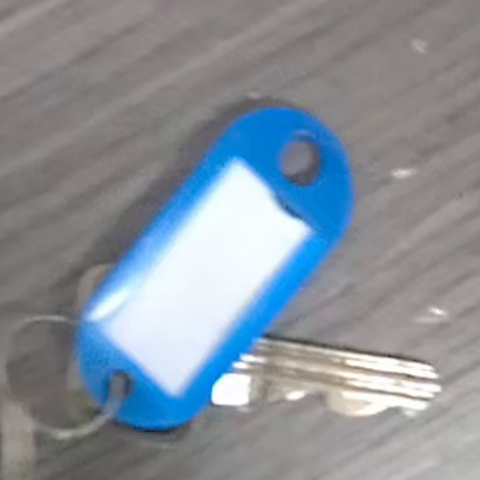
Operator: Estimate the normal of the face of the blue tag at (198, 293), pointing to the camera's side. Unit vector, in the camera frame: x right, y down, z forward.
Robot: (0.10, 0.01, -0.99)
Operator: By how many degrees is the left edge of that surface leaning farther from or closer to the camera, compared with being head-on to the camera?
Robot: 3 deg closer to the camera
